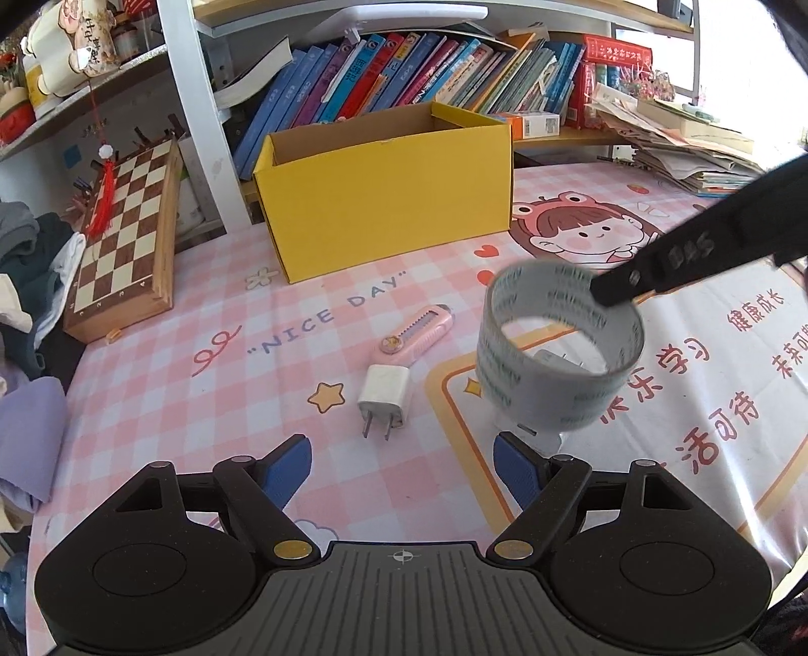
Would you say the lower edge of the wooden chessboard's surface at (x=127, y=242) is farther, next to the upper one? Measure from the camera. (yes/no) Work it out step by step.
Normal (right, down, forward): x=0.02, y=-0.40, z=-0.92
Result: no
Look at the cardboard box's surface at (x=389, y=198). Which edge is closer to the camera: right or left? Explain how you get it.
Normal (right, down, forward): x=0.28, y=0.64, z=-0.71
Result: left
